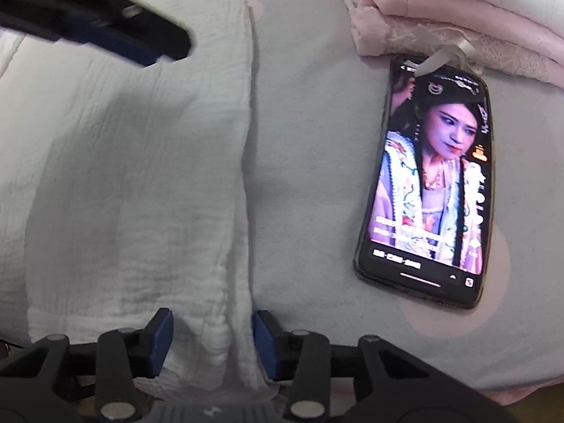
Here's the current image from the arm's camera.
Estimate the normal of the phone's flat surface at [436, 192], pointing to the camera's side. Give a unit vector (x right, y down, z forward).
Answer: x=-0.12, y=-0.35, z=-0.93
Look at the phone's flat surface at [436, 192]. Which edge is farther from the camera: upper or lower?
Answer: The upper edge.
